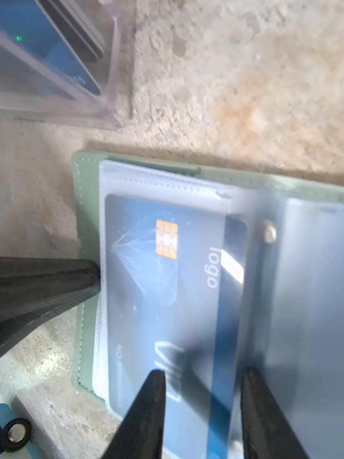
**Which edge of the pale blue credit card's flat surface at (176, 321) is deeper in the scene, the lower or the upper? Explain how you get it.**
Normal (right, down, forward): (-0.55, 0.21, -0.81)
Result: Lower.

